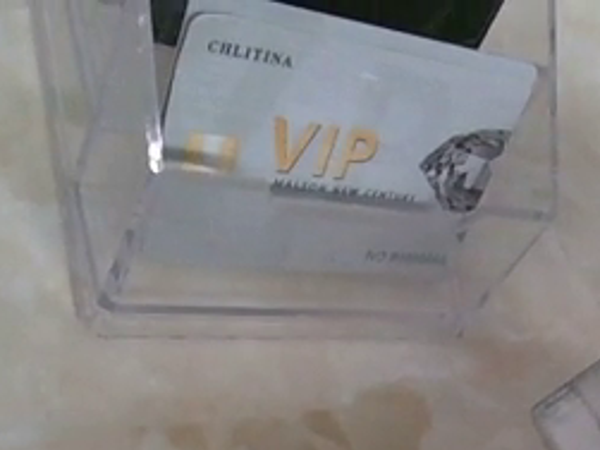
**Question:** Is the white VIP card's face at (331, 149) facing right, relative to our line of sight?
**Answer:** Yes

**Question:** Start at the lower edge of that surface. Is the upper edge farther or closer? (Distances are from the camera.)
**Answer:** Closer

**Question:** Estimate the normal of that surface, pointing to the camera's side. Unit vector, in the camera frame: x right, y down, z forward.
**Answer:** (0.38, 0.56, -0.73)

